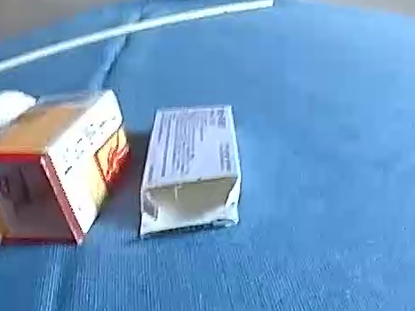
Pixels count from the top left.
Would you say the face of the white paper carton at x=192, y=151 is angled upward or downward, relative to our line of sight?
Upward.
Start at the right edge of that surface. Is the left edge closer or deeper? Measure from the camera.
Deeper.
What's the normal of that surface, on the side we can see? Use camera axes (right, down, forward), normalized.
[-0.13, -0.89, -0.43]
